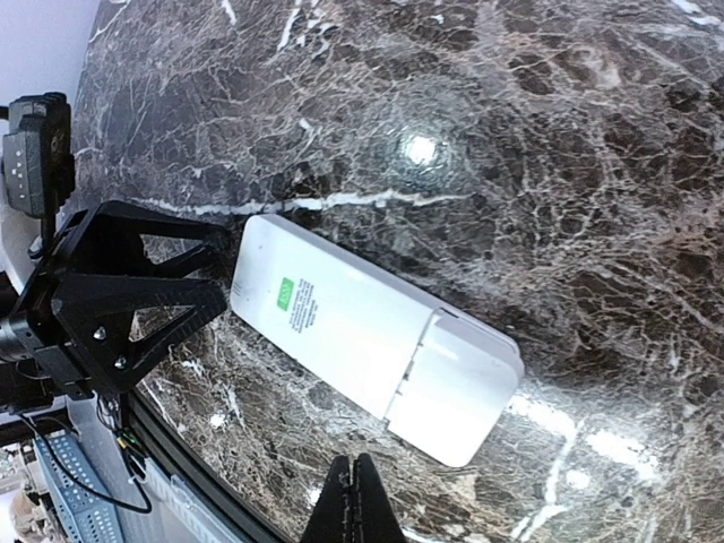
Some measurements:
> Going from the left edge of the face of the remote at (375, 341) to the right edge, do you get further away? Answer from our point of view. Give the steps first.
Normal (right, down, forward): [-0.52, 0.09, -0.85]
Result: No.
